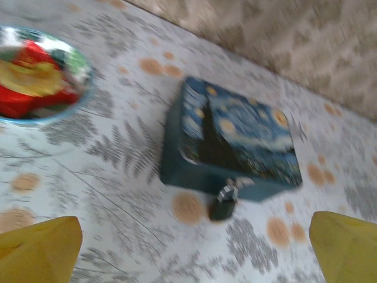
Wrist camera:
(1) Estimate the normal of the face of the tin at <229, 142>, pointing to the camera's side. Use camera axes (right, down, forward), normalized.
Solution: [0.43, -0.48, -0.76]
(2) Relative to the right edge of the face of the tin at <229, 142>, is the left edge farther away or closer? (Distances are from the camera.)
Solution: Closer
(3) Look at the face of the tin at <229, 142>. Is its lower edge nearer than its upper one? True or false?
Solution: True
